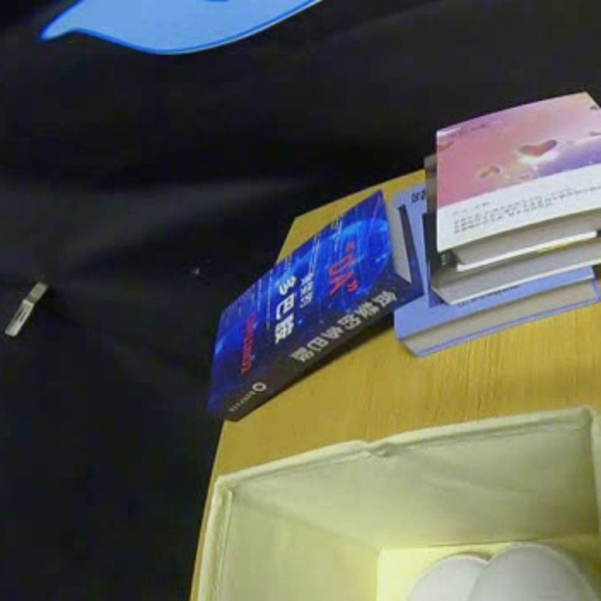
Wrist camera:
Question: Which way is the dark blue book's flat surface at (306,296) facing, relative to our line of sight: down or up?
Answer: up

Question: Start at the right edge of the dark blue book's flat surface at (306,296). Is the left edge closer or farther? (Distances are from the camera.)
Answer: farther

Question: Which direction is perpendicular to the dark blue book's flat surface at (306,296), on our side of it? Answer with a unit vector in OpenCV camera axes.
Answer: x=-0.77, y=-0.48, z=-0.43

